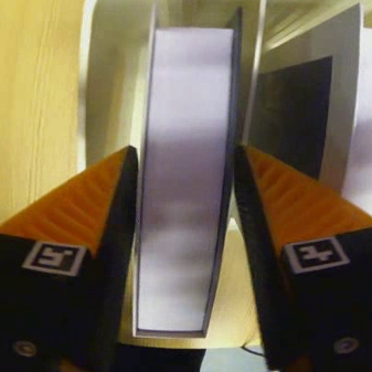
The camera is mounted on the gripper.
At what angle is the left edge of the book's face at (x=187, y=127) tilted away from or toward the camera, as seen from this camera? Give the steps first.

Normal (right, down, forward): (-0.02, 0.36, -0.93)
Result: away from the camera by 1 deg

